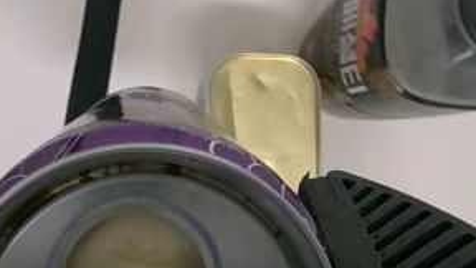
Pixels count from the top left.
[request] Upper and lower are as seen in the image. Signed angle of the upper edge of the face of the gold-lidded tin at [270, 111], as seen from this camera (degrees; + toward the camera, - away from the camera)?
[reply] -4
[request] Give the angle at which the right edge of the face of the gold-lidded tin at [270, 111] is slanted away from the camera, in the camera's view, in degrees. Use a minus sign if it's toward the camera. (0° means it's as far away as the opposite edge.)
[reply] 12
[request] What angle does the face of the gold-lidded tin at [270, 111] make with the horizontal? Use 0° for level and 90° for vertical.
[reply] 4°
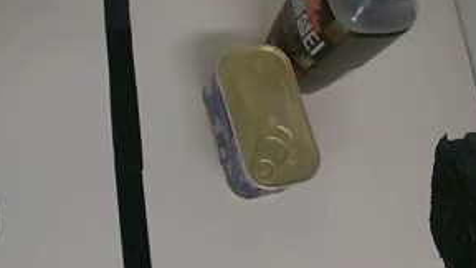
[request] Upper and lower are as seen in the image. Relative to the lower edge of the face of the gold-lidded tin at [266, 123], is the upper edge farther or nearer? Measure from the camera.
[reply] Farther
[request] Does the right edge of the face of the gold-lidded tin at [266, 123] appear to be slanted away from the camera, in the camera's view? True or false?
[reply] True
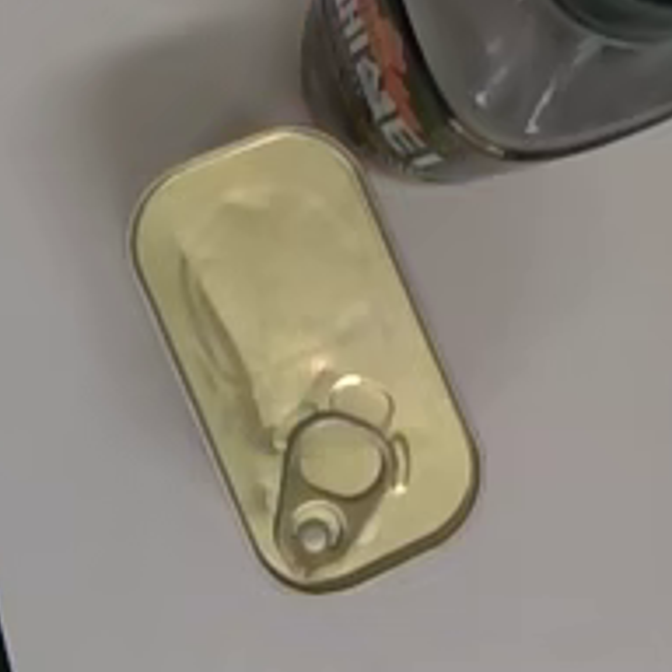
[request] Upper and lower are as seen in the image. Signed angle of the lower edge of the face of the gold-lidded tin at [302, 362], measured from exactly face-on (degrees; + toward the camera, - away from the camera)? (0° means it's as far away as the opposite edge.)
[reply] -4
